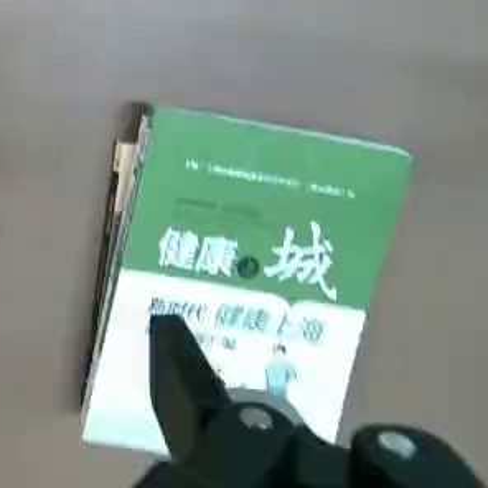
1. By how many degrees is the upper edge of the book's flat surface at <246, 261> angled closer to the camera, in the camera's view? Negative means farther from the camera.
22
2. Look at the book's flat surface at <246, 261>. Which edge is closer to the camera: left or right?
Left.
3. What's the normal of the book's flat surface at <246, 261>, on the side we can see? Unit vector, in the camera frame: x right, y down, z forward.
[0.32, 0.33, -0.89]
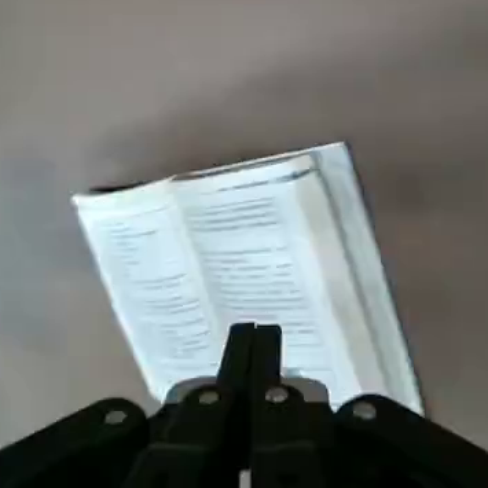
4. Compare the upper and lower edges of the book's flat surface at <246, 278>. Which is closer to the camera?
Upper.
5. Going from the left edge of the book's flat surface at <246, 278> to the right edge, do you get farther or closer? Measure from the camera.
Closer.
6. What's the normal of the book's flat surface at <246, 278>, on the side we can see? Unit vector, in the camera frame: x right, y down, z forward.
[-0.62, 0.41, -0.67]
